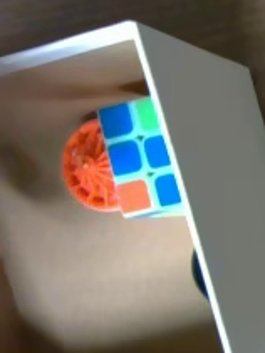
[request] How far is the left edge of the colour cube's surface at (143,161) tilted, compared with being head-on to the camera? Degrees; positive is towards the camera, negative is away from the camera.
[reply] -31
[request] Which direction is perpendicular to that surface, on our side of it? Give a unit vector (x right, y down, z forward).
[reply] (-0.52, -0.02, -0.85)
